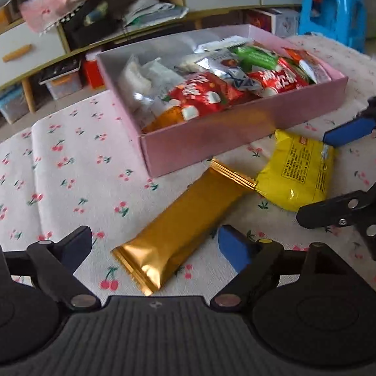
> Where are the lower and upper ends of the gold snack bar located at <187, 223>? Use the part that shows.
<130, 279> and <240, 164>
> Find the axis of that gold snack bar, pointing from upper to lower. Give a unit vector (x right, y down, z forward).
[-0.63, 0.62, -0.47]
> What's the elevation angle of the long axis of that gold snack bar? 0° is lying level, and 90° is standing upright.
2°.
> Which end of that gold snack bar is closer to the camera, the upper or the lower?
Lower.
